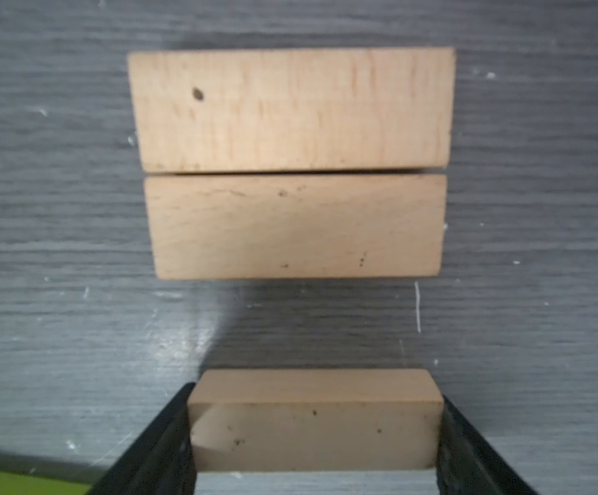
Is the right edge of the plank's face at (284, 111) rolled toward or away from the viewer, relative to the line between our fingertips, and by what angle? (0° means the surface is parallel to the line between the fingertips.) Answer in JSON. {"direction": "away", "degrees": 1}
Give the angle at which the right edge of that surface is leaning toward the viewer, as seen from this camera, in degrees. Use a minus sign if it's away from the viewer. 8
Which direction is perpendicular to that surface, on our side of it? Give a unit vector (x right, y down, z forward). (-0.09, 0.19, -0.98)
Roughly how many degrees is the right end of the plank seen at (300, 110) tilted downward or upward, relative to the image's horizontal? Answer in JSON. {"direction": "up", "degrees": 1}
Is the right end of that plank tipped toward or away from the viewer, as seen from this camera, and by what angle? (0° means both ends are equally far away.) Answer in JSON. {"direction": "toward", "degrees": 5}
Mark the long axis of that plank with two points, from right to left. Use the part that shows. (456, 109) and (128, 113)
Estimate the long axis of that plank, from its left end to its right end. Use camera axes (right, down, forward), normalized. (1.00, -0.02, -0.10)
